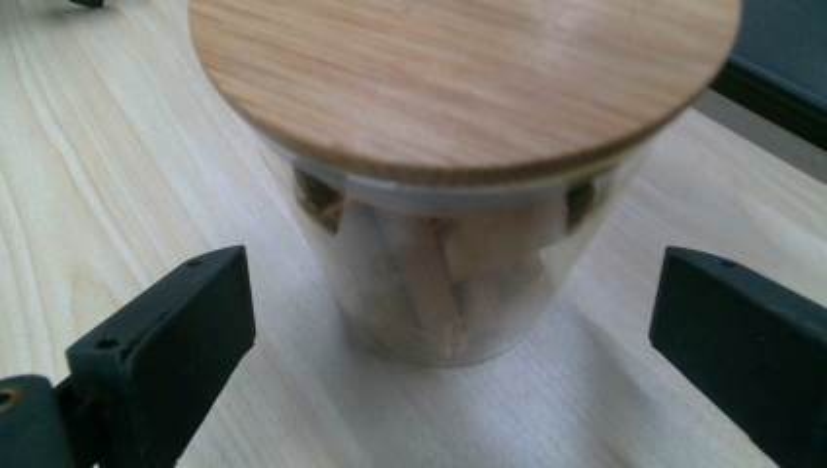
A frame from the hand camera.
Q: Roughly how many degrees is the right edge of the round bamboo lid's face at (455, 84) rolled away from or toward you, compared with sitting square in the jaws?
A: toward by 3°
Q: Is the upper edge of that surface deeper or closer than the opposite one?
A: deeper
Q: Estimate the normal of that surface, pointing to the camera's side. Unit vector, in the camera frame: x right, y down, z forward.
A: [-0.05, -0.48, -0.87]
